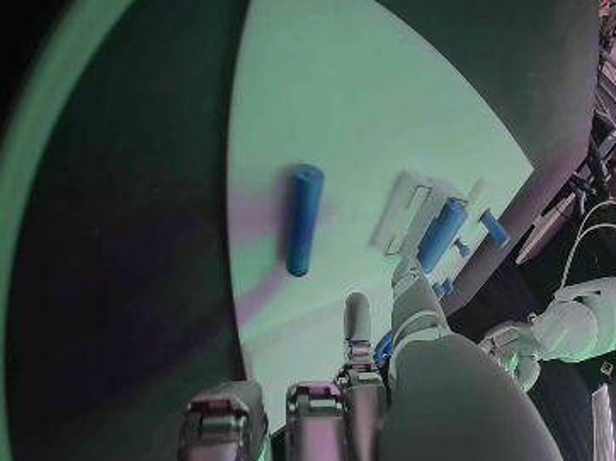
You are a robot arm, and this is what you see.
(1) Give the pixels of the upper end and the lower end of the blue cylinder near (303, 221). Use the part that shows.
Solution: (311, 165) and (298, 276)
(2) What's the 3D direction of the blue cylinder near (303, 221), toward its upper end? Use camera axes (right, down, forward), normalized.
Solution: (0.12, -0.80, -0.59)
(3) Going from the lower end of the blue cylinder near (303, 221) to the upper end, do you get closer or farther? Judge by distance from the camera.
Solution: Closer
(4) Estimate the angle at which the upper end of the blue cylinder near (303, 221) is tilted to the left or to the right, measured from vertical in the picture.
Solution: To the right by 7°
